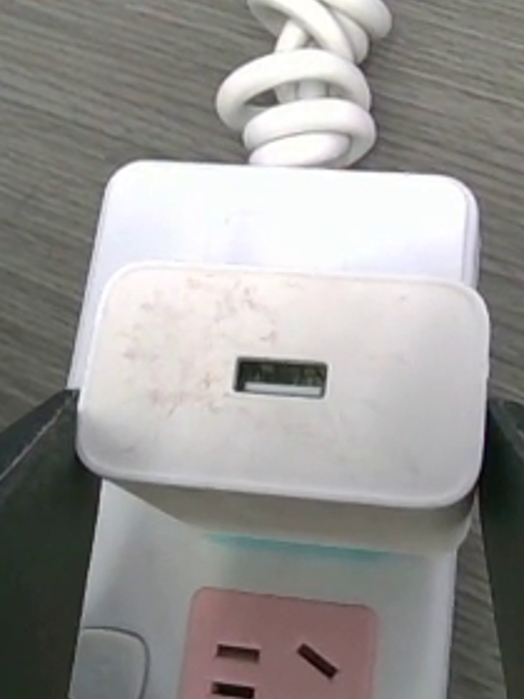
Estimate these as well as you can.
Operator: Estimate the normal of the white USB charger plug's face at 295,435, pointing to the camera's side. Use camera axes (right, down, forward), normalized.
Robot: x=-0.17, y=-0.27, z=-0.95
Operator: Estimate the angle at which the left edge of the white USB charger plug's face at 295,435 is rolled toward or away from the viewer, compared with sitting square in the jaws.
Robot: 8° away
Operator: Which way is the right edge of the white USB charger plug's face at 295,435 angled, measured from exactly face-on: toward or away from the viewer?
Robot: Toward
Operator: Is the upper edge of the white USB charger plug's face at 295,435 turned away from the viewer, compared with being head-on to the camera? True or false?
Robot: True
